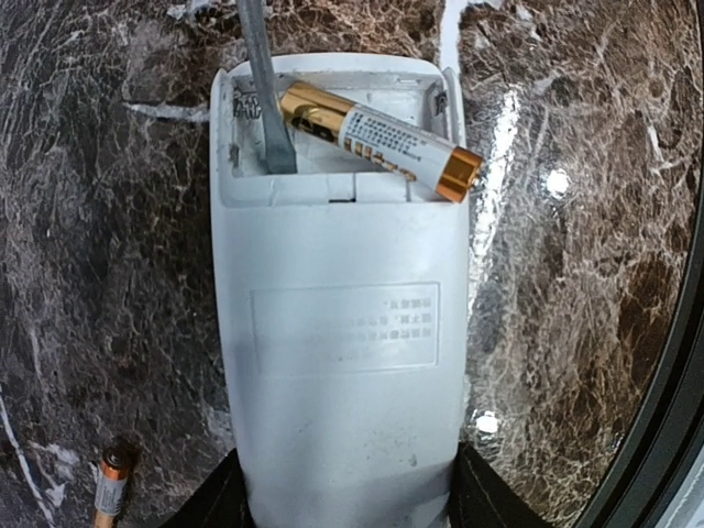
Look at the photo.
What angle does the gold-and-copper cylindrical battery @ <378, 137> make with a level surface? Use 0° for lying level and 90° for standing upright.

11 degrees

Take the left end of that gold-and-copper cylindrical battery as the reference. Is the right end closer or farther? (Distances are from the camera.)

Closer

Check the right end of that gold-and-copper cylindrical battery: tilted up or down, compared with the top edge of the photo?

Down

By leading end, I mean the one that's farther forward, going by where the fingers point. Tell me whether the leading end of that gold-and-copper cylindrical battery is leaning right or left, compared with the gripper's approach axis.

Left

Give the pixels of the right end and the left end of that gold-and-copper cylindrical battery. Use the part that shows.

<473, 184> and <281, 97>

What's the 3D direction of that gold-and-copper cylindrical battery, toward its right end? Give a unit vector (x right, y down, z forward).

[0.87, 0.47, -0.14]

